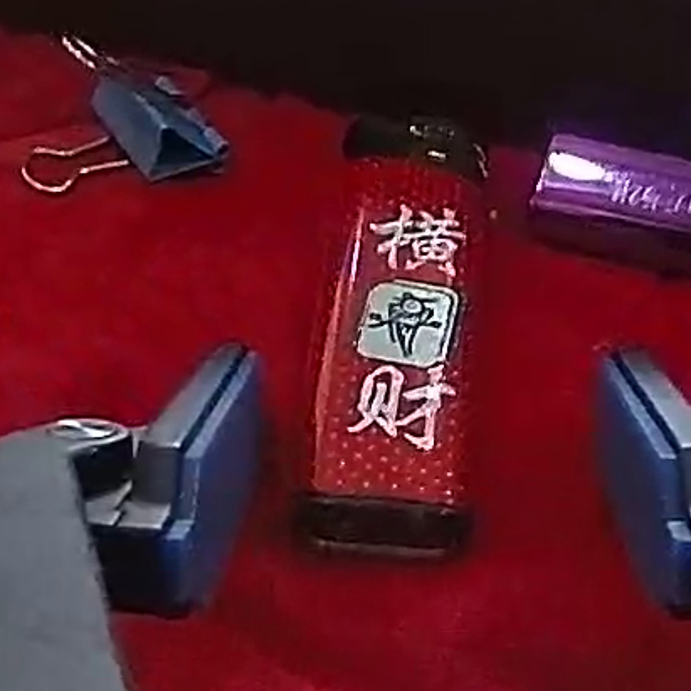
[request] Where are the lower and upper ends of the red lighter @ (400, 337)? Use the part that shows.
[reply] (374, 552) and (426, 120)
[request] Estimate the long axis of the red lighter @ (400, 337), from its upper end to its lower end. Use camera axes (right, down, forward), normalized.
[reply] x=-0.12, y=0.74, z=-0.66
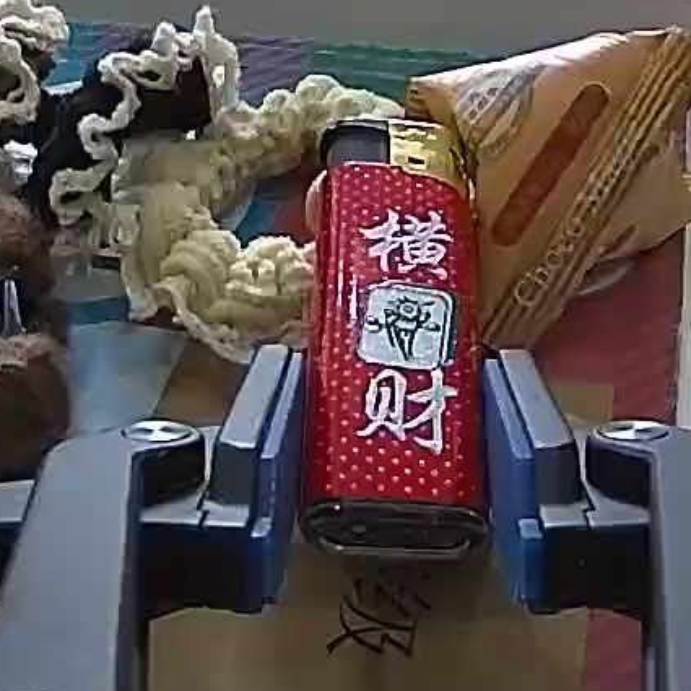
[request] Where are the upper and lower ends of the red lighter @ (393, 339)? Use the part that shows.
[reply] (389, 120) and (398, 558)
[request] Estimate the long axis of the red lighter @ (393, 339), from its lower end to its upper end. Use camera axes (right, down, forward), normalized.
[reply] x=0.01, y=-0.80, z=0.60
